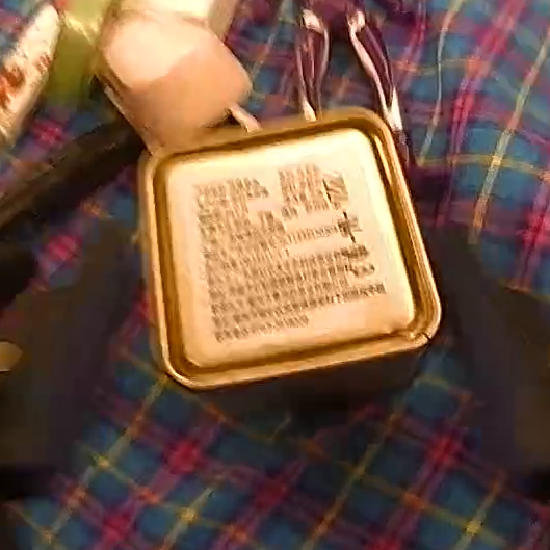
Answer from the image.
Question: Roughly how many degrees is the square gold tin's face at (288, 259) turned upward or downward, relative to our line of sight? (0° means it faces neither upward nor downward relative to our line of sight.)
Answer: up by 16 degrees

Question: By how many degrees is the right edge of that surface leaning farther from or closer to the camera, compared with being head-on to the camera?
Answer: closer by 5 degrees

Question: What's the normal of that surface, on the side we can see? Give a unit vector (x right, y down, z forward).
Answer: (-0.10, -0.26, -0.96)

